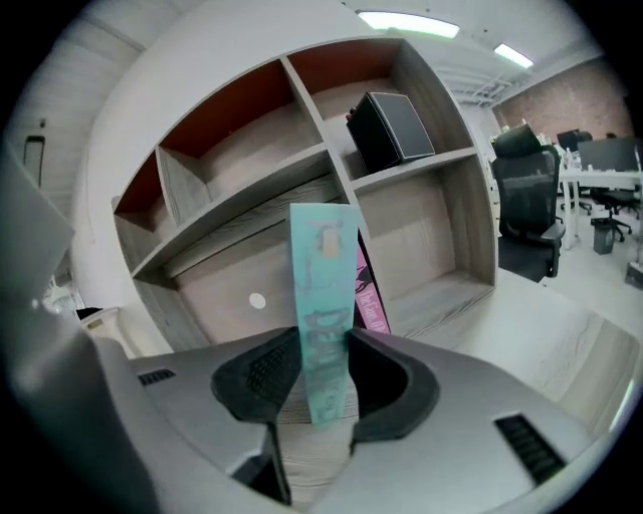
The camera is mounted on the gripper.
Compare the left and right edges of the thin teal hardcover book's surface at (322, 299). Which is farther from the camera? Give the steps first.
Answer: Normal (right, down, forward): (0.15, 0.22, -0.96)
Result: The right edge
